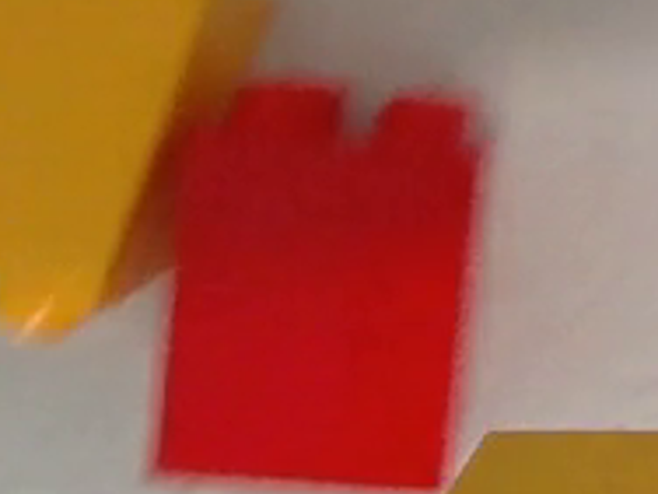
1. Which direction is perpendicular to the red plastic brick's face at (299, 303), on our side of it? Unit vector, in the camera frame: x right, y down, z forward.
[-0.17, 0.14, -0.98]
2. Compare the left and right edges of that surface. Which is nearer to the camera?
the right edge
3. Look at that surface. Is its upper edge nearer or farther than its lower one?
nearer
